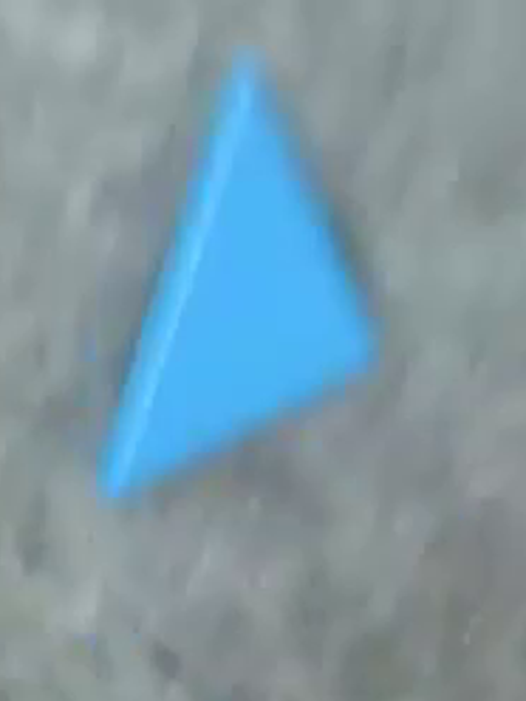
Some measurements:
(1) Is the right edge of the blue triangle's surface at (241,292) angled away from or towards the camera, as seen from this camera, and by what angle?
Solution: Away from the camera by 7°
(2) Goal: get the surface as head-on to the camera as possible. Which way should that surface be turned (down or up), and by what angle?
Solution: Turn it up by 6°
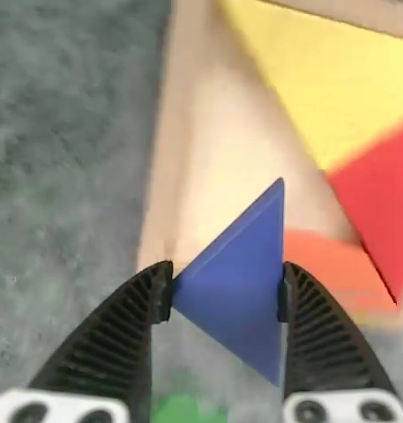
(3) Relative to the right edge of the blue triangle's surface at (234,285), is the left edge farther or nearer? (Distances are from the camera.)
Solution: Nearer
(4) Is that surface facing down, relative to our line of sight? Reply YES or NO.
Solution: YES
